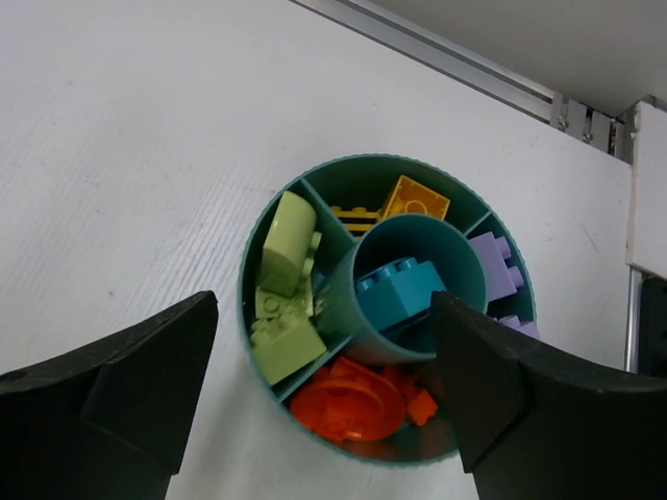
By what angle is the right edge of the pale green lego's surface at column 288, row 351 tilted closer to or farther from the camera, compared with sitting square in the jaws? 0°
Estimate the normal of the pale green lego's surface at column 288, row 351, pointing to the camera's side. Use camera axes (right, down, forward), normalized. (-0.01, -0.36, -0.93)
